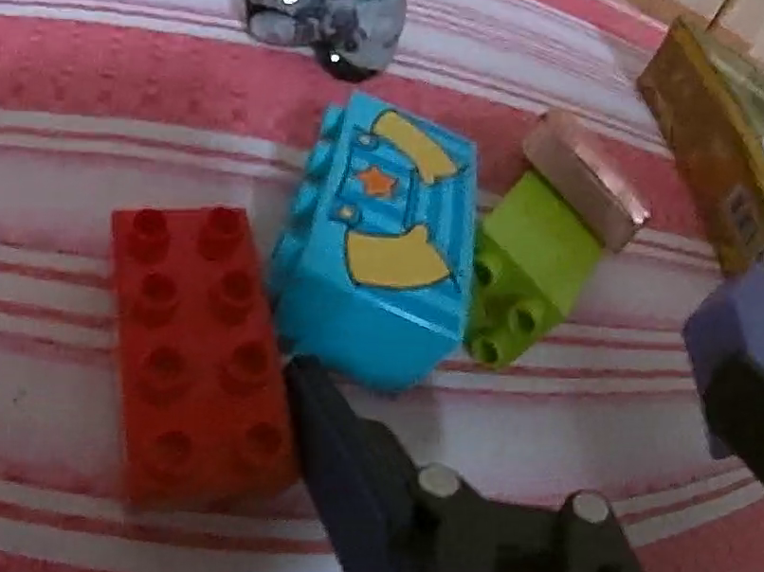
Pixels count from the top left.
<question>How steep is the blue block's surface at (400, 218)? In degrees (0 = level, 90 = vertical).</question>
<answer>1 degree.</answer>
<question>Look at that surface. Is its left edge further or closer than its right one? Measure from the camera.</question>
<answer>Closer.</answer>
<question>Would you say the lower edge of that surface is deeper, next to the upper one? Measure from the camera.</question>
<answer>No.</answer>
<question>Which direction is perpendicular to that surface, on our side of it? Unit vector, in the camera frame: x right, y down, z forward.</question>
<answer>(0.40, -0.51, -0.76)</answer>
